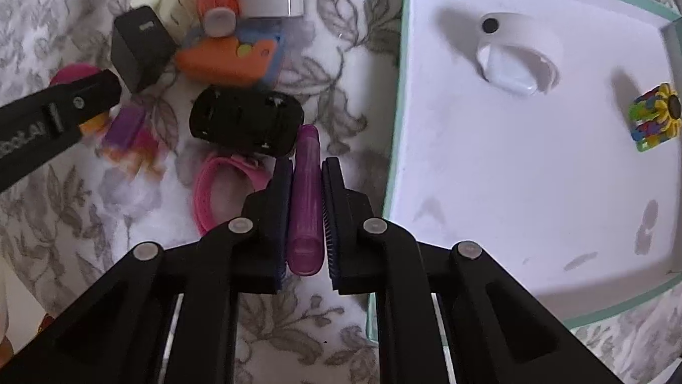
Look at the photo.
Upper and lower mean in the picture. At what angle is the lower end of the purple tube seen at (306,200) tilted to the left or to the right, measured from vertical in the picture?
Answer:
2° left
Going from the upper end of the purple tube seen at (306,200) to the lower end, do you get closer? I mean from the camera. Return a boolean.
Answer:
true
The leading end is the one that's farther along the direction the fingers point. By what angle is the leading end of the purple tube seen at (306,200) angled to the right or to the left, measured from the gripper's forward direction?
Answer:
2° right
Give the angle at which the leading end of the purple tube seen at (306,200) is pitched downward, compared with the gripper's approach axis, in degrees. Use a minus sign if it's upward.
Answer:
-6
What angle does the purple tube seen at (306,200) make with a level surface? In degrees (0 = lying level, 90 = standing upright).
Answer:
49°
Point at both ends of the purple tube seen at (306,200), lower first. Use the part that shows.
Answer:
(304,275) and (308,125)
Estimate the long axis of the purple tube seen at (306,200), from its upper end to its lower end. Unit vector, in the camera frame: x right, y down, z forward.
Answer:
x=0.08, y=0.65, z=-0.76
